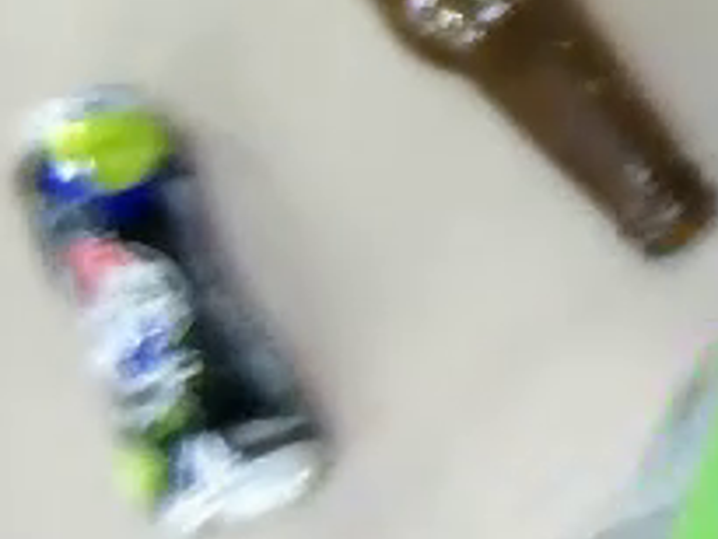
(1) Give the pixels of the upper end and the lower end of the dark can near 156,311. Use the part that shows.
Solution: 71,94 and 260,520
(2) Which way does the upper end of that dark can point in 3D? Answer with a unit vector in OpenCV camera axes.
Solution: x=-0.45, y=-0.84, z=0.30
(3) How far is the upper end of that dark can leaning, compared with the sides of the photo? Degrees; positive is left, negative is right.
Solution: 24
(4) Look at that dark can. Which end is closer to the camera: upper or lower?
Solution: lower
